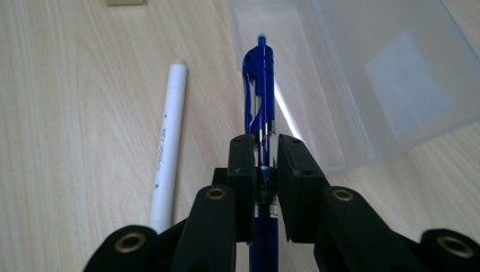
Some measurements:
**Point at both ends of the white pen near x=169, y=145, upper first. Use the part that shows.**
x=179, y=62 and x=158, y=232

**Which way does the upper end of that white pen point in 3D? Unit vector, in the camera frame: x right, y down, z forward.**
x=0.00, y=-0.92, z=0.39

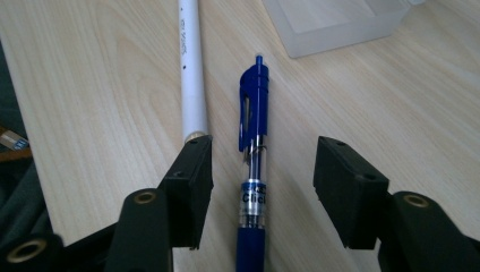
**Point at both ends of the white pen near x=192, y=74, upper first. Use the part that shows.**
x=187, y=0 and x=195, y=140

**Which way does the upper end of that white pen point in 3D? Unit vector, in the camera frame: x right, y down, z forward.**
x=-0.13, y=-0.90, z=0.41

